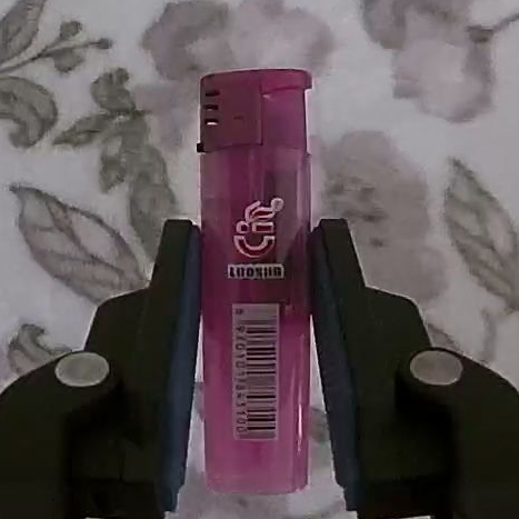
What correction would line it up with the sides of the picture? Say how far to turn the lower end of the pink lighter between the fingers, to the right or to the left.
Turn it 2° left.
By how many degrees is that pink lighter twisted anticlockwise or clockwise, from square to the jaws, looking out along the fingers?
2° anticlockwise.
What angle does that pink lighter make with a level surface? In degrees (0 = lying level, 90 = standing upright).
16°.
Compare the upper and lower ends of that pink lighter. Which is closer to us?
Upper.
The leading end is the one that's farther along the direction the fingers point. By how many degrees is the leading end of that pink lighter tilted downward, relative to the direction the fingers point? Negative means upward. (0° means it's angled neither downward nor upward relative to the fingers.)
-67
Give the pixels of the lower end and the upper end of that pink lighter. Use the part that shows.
261,493 and 250,69
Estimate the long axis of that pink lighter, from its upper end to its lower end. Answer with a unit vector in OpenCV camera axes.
(0.03, 0.99, 0.15)
